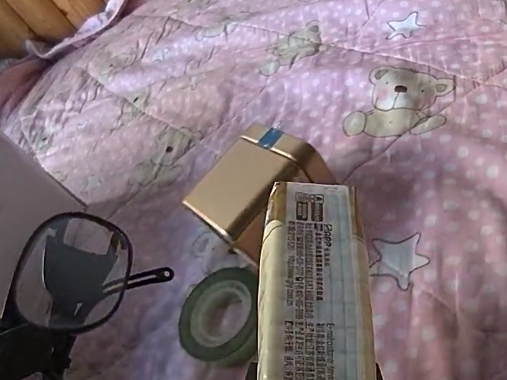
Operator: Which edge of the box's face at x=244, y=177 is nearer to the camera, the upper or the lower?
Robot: the lower edge
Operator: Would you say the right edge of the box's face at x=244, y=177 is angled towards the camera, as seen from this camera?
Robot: yes
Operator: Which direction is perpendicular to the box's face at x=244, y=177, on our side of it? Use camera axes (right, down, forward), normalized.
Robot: [-0.51, -0.57, -0.65]
